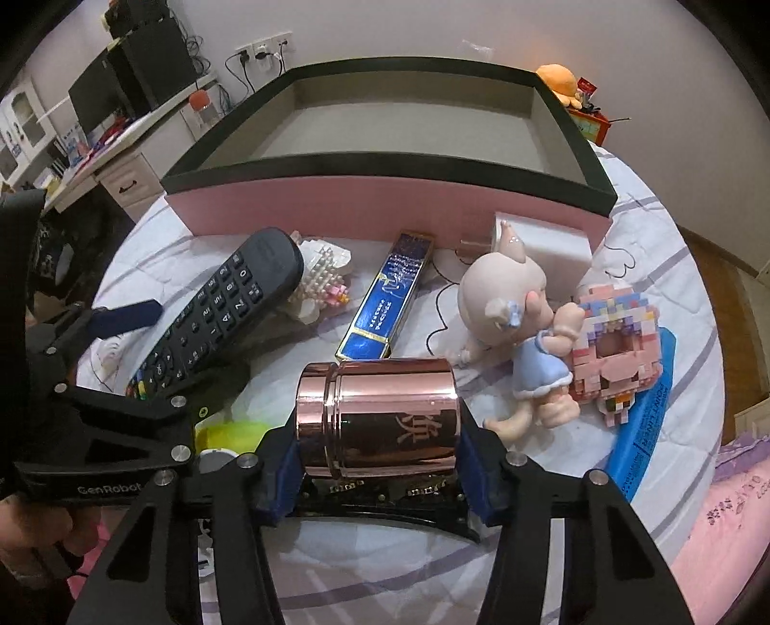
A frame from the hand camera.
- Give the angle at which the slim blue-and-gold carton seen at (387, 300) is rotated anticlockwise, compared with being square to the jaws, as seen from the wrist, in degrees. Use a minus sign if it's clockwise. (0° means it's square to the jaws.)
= -29
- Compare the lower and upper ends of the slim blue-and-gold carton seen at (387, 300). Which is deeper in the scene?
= the upper end
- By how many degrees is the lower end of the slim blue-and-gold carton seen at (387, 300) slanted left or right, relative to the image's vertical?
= 26° left
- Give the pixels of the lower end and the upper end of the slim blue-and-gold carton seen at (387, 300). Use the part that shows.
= (354, 368) and (420, 232)
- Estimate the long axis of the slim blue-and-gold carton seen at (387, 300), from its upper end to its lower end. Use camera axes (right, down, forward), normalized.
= (-0.39, 0.82, -0.41)
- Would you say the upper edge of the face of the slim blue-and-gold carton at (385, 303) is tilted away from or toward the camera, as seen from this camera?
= away from the camera
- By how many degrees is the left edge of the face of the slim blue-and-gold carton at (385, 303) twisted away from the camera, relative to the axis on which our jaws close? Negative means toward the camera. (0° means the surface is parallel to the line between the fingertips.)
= 5
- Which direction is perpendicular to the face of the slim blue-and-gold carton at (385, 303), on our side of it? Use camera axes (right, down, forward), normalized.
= (-0.07, -0.48, -0.88)
